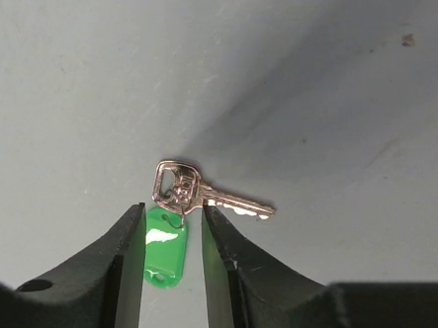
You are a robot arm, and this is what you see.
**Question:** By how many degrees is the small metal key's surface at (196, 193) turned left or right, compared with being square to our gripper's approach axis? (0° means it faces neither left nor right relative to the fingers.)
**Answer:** Left by 18 degrees

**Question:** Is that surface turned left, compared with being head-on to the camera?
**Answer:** Yep

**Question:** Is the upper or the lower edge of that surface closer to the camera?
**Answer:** Upper

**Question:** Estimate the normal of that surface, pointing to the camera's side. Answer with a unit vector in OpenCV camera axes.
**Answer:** [-0.19, 0.41, -0.89]

